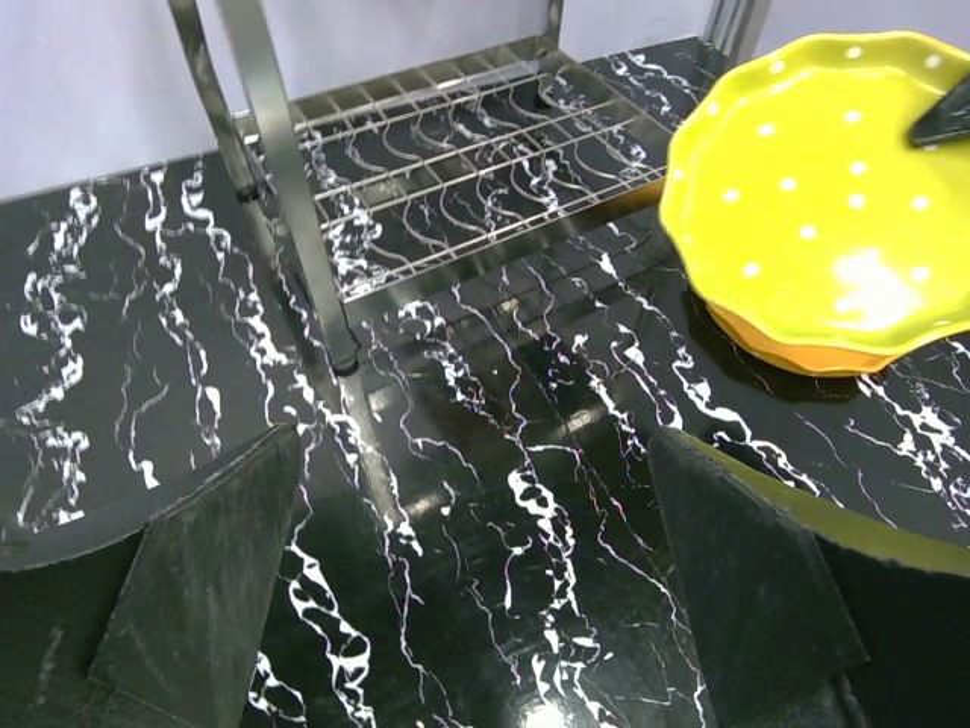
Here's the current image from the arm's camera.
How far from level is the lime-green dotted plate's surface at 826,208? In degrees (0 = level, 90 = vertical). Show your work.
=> Normal (right, down, forward): (-0.30, -0.24, -0.93)
Up: (0.02, -0.59, -0.81)
Result: 28 degrees.
